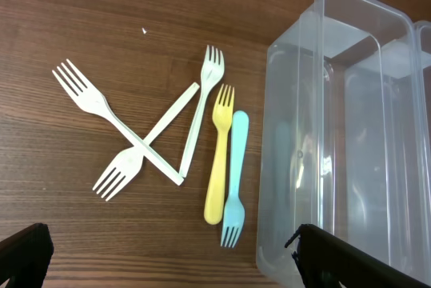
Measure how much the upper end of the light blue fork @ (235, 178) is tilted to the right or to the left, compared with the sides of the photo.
To the right by 4°

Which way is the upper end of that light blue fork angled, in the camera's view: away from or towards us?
Away from us

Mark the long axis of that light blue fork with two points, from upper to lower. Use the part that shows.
(240, 111) and (230, 247)

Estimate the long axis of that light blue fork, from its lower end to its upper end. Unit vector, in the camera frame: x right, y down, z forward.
[0.09, -0.96, 0.27]

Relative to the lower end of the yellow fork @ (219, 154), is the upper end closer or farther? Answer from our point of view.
Farther

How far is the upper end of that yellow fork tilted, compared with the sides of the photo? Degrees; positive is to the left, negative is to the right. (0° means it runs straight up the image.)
-6

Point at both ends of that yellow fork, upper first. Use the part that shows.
(226, 85) and (213, 224)

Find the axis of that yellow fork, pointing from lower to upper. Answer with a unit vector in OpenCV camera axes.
[0.10, -0.96, 0.26]

